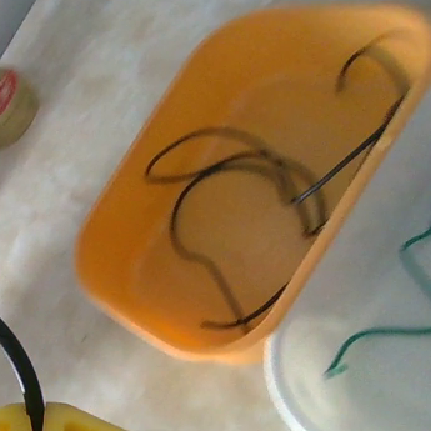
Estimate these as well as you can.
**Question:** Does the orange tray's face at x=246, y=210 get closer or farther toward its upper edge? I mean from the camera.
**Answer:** farther

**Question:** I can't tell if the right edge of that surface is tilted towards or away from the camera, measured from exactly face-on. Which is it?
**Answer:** towards the camera

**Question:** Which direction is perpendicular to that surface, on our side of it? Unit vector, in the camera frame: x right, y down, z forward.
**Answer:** x=-0.38, y=-0.44, z=-0.81

